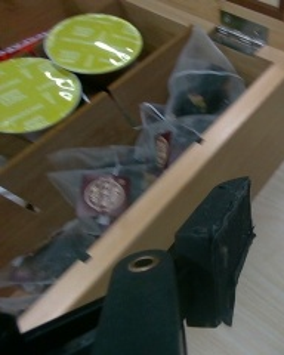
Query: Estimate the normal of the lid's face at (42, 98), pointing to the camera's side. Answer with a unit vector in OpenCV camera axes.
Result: (-0.18, -0.42, -0.89)
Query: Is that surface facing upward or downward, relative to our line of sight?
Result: up
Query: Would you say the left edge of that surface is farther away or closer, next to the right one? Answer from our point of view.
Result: farther away
